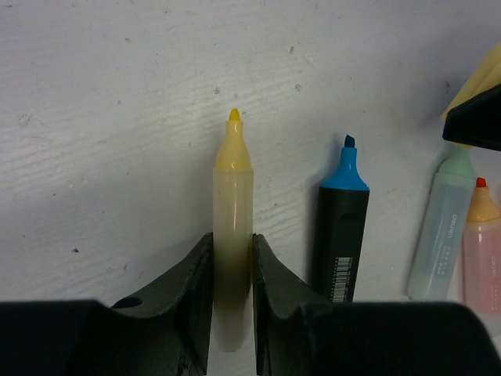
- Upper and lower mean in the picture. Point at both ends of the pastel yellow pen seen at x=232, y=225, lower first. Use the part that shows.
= x=229, y=351 and x=234, y=109
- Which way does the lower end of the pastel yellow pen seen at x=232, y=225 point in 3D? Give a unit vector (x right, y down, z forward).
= [-0.02, 1.00, 0.01]
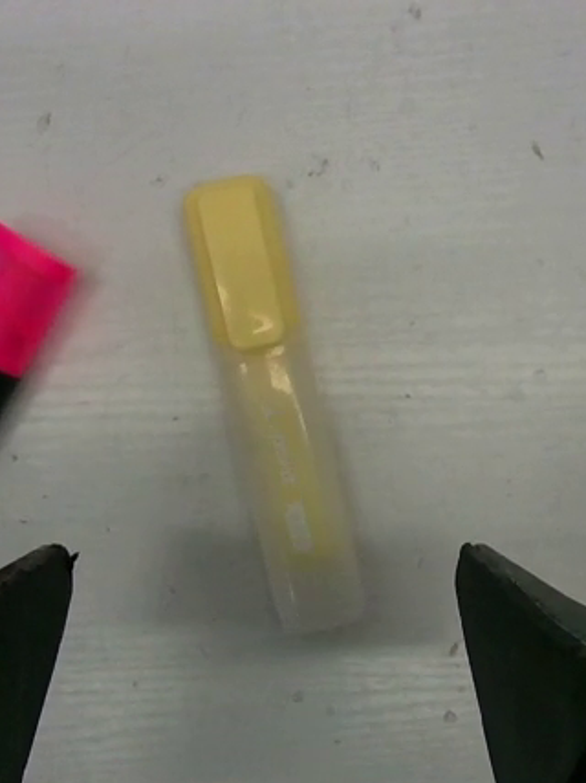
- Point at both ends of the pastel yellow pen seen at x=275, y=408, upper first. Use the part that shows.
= x=223, y=180 and x=325, y=629
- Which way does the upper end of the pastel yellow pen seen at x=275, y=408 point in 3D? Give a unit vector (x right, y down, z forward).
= [-0.22, -0.98, -0.01]
